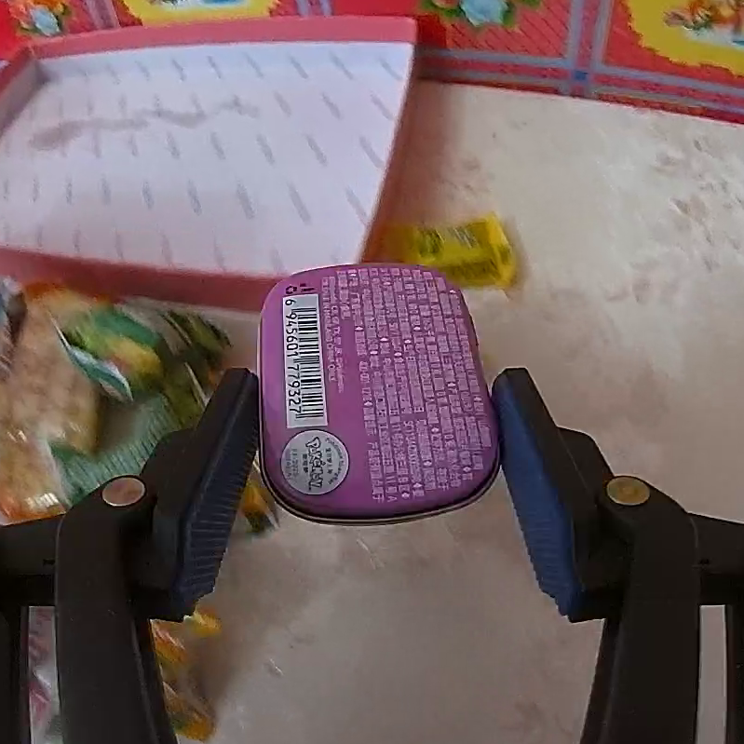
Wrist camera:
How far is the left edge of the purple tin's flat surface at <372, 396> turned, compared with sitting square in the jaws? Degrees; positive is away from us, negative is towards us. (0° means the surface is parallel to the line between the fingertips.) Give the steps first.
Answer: Normal (right, down, forward): [-0.01, -0.42, -0.91]
Line between the fingertips: [1.00, 0.00, -0.01]
Result: 0
